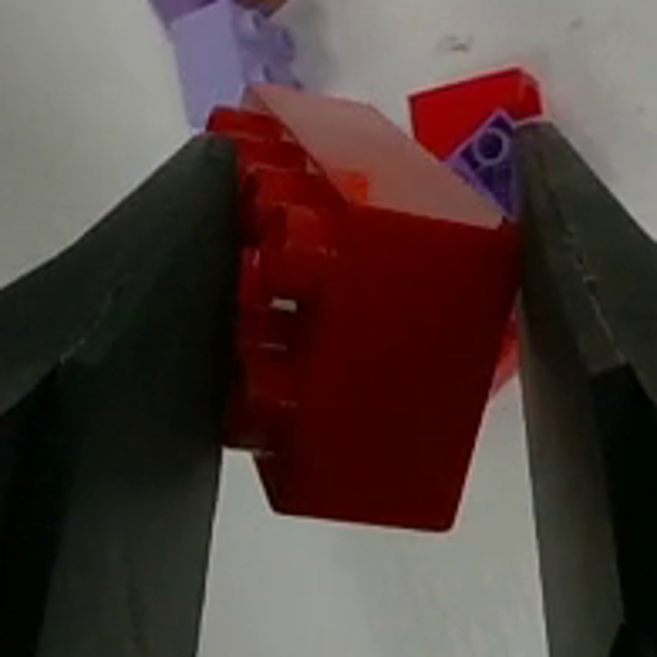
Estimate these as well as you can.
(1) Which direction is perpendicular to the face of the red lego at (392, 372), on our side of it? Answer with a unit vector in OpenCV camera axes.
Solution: x=0.10, y=0.33, z=-0.94
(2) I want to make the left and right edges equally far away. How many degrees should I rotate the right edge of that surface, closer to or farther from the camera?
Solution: turn it closer to the camera by 9°
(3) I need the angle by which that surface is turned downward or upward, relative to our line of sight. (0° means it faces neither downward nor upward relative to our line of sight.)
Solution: downward by 21°
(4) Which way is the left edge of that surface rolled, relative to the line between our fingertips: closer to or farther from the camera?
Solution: closer to the camera
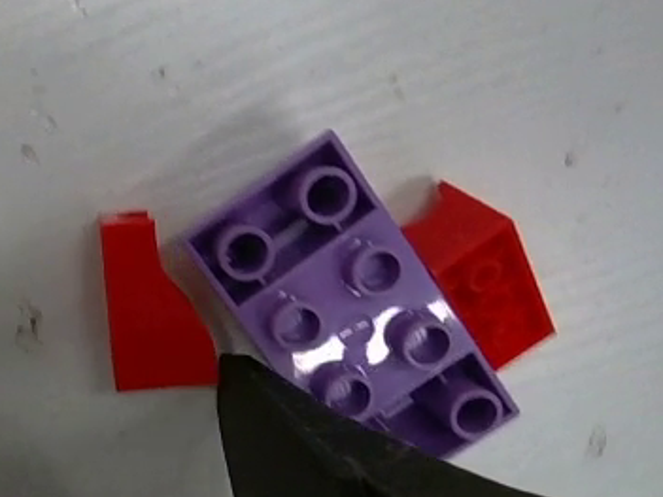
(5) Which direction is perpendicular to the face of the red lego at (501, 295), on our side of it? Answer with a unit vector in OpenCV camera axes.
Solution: x=0.55, y=0.25, z=-0.80
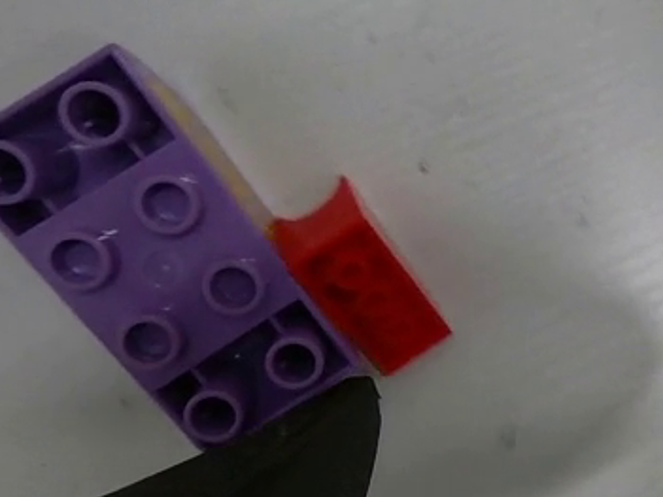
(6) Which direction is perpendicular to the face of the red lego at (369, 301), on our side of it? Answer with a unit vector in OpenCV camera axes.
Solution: x=0.12, y=0.36, z=-0.92
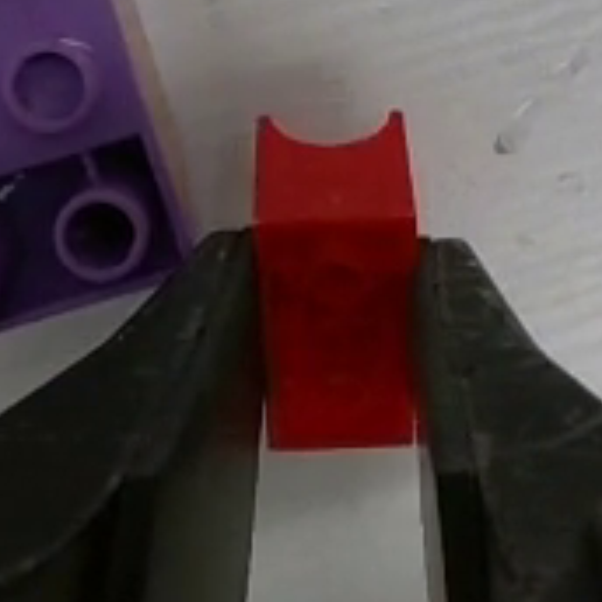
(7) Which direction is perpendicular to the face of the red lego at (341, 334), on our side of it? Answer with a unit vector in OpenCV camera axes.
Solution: x=0.01, y=0.41, z=-0.91
